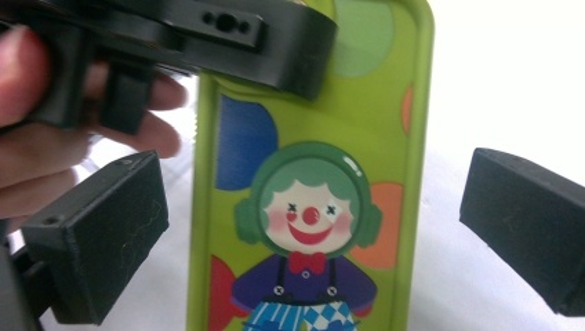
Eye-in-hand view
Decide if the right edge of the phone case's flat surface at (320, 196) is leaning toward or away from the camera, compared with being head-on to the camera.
away
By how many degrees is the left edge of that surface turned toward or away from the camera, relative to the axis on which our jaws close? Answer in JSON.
{"direction": "toward", "degrees": 5}
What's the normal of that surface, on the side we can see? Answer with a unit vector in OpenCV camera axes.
(0.09, 0.05, -0.99)
